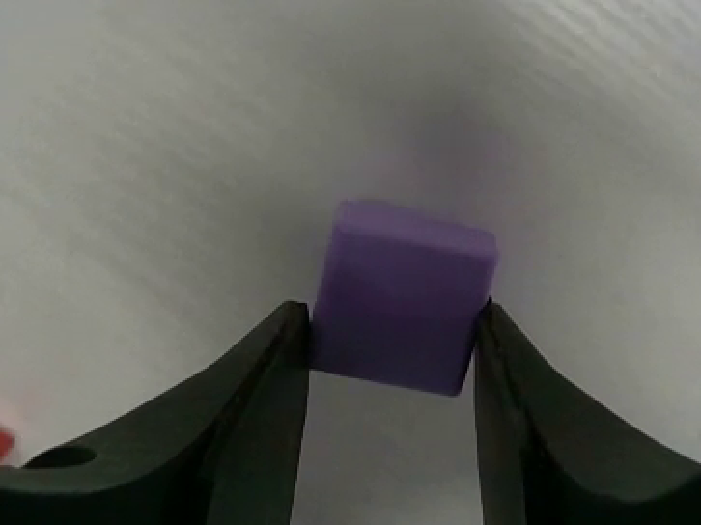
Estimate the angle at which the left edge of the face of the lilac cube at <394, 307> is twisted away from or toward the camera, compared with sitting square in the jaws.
2° toward the camera.
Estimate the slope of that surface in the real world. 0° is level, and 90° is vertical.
2°.
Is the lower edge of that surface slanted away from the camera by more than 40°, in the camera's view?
No.
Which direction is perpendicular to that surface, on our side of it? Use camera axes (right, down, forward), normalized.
x=-0.06, y=0.36, z=-0.93
